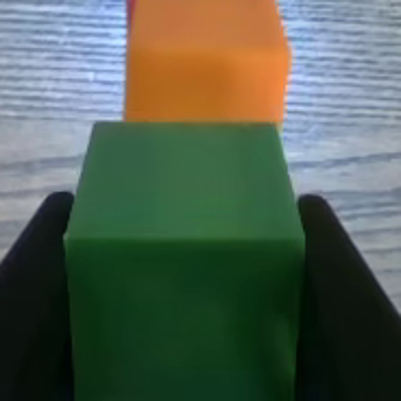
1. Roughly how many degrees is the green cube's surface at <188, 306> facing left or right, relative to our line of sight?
0°
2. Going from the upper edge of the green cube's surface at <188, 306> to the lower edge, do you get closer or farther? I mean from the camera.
farther
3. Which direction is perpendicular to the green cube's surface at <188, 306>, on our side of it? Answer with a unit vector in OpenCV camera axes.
(0.02, 0.47, -0.88)
